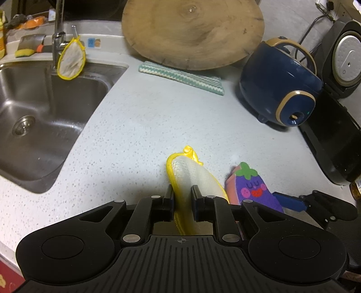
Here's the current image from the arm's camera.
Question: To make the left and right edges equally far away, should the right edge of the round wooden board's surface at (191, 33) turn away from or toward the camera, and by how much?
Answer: Turn it away from the camera by 1 degree

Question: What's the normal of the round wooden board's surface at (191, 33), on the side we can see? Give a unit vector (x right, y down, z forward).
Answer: x=-0.09, y=0.49, z=-0.87

